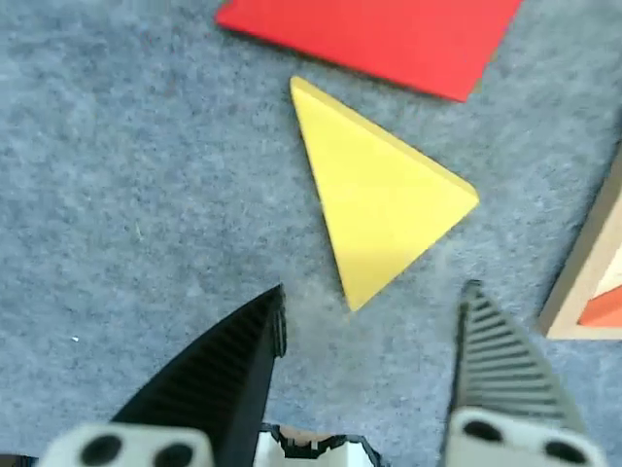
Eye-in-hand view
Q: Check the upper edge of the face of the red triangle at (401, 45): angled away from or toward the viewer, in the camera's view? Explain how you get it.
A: Normal (right, down, forward): x=-0.03, y=0.64, z=-0.77
Result: Toward the viewer.
